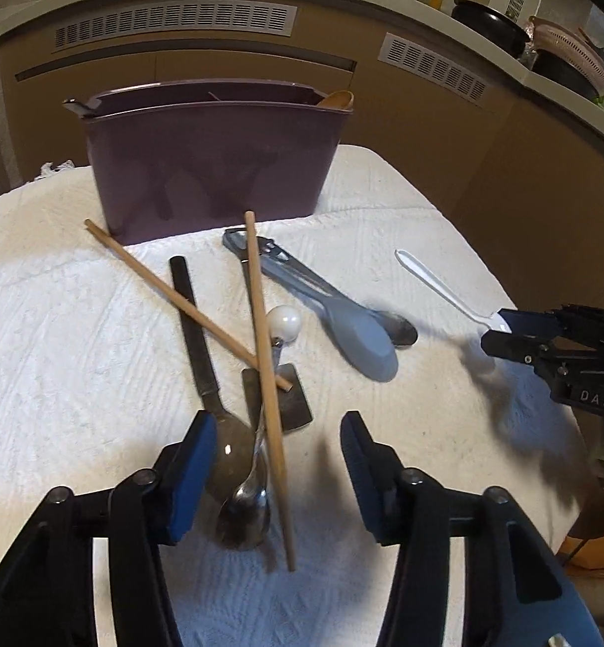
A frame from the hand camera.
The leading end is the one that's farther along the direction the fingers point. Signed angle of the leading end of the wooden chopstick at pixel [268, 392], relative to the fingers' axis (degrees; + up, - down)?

47

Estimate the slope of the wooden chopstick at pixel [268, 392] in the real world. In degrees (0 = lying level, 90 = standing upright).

3°

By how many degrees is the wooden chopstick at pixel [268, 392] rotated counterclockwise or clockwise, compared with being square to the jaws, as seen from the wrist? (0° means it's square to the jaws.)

10° counterclockwise

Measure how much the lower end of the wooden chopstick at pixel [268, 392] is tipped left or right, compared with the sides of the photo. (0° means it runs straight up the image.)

7° right

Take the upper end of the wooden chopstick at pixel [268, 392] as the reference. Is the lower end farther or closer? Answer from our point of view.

closer

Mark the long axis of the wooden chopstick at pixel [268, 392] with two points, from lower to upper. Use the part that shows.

[293, 571] and [248, 211]

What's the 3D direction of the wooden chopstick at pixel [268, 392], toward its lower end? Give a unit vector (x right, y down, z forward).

(0.16, 0.86, -0.49)

